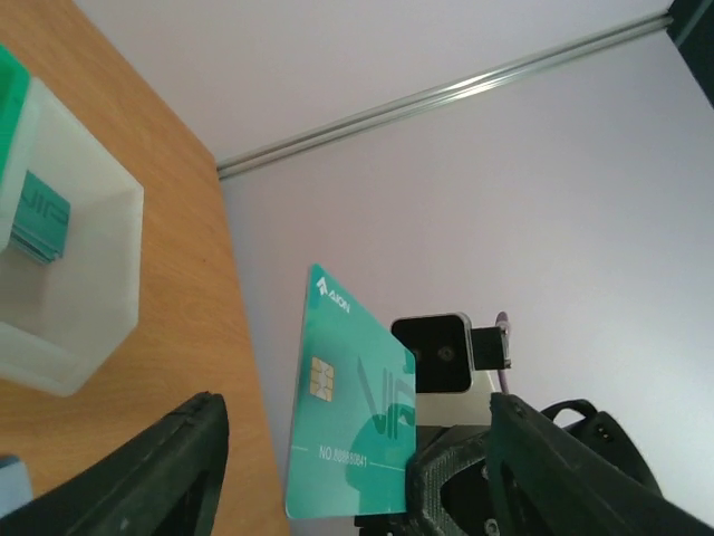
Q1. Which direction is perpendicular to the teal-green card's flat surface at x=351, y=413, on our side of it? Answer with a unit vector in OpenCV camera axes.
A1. x=0.92, y=-0.11, z=-0.38

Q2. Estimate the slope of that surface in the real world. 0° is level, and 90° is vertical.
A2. 21°.

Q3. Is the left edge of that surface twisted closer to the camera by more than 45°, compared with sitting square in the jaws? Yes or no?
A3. Yes.

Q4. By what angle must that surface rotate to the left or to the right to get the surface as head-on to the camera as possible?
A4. Turn it left by 66°.

